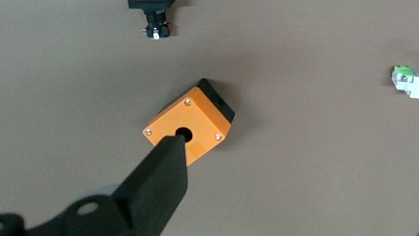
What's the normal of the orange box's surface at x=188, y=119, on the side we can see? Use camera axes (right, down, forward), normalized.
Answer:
(-0.25, 0.39, -0.89)
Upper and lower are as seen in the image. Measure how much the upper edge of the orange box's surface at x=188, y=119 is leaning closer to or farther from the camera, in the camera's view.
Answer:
24° closer
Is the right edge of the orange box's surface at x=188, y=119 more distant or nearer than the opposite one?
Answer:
nearer
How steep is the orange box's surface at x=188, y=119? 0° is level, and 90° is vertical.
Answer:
5°
